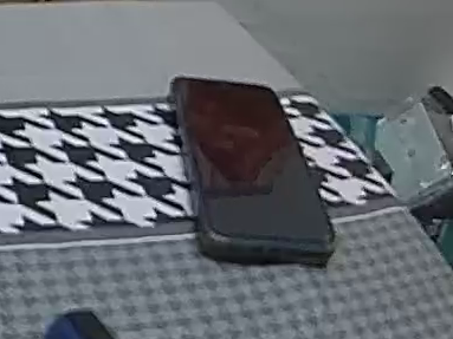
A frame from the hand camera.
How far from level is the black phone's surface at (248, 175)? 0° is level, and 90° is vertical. 1 deg
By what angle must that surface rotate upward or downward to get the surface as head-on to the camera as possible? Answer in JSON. {"turn": "down", "degrees": 56}
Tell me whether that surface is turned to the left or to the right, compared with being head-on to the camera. Right
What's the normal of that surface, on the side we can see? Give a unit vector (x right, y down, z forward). (0.24, -0.81, -0.54)
